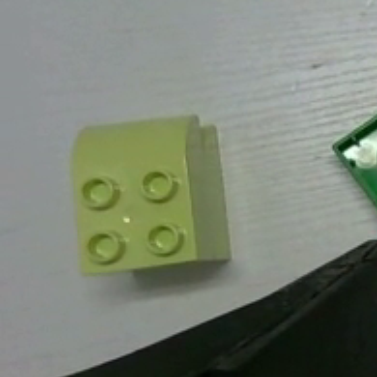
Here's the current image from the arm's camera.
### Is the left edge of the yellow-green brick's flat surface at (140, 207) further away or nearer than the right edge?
Further away.

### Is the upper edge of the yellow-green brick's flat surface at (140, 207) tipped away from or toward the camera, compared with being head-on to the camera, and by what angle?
5 degrees away.

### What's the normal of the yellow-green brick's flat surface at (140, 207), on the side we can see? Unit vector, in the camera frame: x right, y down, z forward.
(-0.25, -0.10, -0.96)

